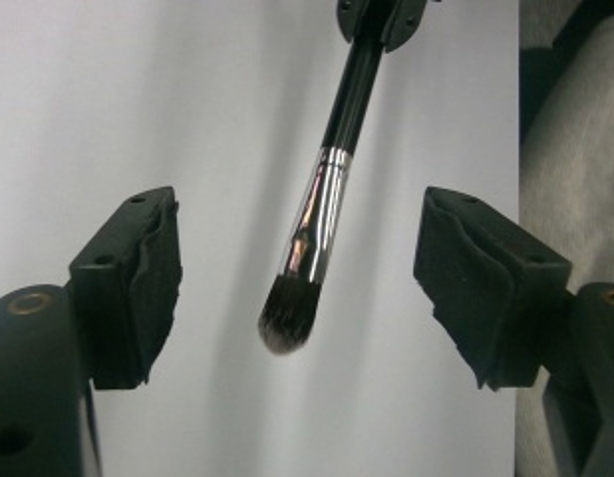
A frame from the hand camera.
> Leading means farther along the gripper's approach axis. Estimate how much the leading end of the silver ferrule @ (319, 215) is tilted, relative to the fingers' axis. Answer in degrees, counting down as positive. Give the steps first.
Ends: upper (338, 148); lower (300, 280)
Axis, lower to upper (right, down, forward): x=0.24, y=-0.85, z=0.47
Fingers: x=-0.08, y=-0.30, z=0.95
Result: -44
